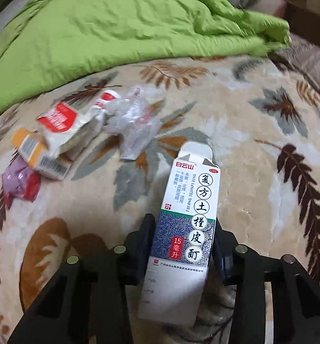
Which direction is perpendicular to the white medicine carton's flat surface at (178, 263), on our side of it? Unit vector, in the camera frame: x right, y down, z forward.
[-0.02, -0.51, -0.86]
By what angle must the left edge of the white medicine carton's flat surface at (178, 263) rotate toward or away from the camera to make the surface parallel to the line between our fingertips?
Turn it 4° away from the camera
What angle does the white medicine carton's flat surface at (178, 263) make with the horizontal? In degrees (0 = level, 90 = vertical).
4°
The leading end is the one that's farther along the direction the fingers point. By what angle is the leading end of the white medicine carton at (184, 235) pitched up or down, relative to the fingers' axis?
43° up
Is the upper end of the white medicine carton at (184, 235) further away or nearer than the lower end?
Further away
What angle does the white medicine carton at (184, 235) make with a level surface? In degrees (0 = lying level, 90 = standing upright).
1°
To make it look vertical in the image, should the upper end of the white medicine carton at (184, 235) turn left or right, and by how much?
Turn it 12° left
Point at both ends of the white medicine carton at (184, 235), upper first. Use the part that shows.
(201, 143) and (164, 324)
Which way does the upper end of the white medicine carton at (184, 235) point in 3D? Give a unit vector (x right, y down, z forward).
[0.26, -0.82, 0.52]
